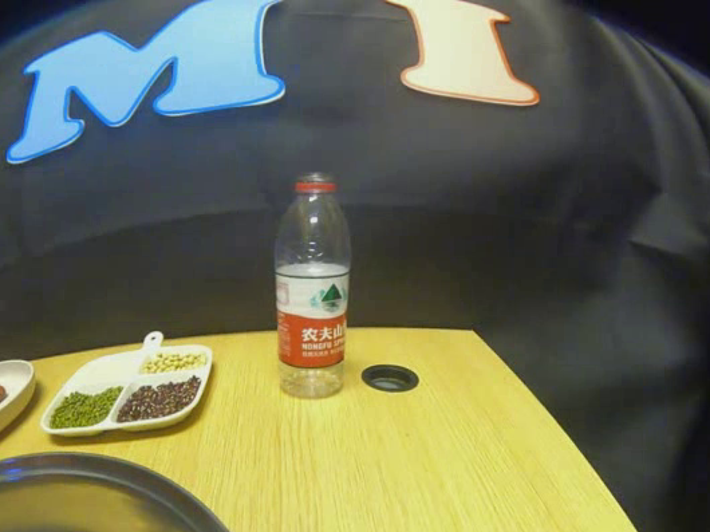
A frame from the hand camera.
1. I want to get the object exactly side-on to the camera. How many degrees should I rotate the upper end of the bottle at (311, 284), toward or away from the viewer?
Turn it away from the viewer by 5 degrees
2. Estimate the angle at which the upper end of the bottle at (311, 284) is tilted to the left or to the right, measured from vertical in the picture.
0 degrees
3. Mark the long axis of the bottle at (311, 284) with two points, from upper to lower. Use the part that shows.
(312, 173) and (311, 397)
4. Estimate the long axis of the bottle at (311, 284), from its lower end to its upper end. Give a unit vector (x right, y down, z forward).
x=0.03, y=-1.00, z=-0.03
